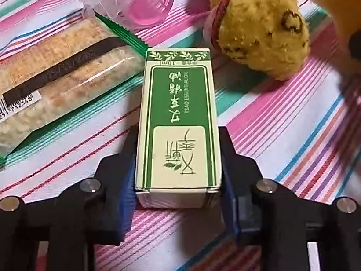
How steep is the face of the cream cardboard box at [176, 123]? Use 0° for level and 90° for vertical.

2°

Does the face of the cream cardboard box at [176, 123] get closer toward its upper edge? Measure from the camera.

no

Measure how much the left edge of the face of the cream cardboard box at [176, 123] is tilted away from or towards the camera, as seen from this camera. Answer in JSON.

{"direction": "away", "degrees": 2}

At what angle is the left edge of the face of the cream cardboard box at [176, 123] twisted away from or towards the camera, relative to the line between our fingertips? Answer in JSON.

{"direction": "away", "degrees": 2}

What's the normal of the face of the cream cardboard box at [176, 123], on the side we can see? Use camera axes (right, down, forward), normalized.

x=-0.01, y=-0.46, z=-0.89

